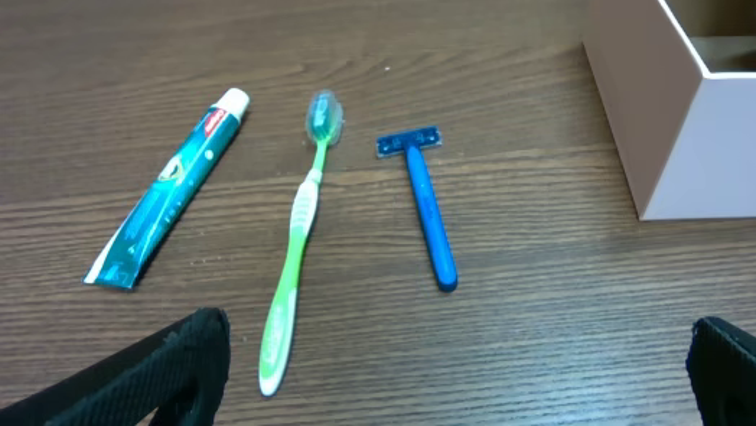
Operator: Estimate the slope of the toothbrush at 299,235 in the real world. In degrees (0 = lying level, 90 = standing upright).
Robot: 0°
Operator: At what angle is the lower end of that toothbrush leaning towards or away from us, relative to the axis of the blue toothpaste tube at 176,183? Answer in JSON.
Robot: {"direction": "towards", "degrees": 9}
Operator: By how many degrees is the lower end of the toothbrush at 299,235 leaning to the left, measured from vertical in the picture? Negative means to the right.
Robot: 13
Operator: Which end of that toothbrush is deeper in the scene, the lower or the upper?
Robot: upper
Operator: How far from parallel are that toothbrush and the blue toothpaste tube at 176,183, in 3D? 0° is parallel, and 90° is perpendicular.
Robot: 14°
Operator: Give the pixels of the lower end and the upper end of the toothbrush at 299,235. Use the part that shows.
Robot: 263,396 and 332,92
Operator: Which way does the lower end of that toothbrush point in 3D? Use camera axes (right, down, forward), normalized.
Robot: x=-0.07, y=0.80, z=-0.59
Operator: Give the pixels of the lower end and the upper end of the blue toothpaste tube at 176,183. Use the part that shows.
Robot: 100,289 and 242,91
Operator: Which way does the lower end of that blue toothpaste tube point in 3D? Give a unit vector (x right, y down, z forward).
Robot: x=-0.30, y=0.82, z=-0.49
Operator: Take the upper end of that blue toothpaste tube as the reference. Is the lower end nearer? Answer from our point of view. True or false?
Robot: true
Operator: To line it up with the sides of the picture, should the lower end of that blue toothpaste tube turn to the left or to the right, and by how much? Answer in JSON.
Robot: {"turn": "right", "degrees": 36}
